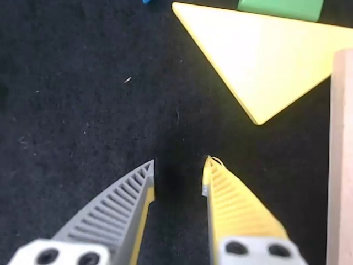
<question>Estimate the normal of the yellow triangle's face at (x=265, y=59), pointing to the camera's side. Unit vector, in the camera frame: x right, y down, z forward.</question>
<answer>[-0.07, 0.13, -0.99]</answer>
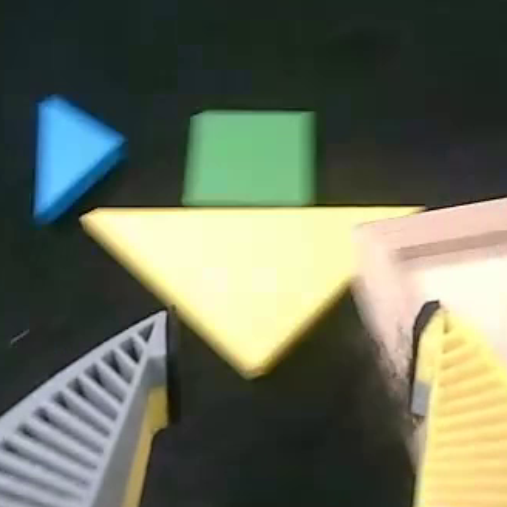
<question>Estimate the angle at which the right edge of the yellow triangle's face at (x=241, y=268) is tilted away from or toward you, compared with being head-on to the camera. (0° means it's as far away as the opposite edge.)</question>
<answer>Toward me by 5 deg</answer>
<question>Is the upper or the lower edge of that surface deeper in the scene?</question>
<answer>The upper edge</answer>
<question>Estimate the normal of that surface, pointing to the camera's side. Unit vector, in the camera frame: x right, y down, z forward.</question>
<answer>[-0.06, -0.44, -0.90]</answer>
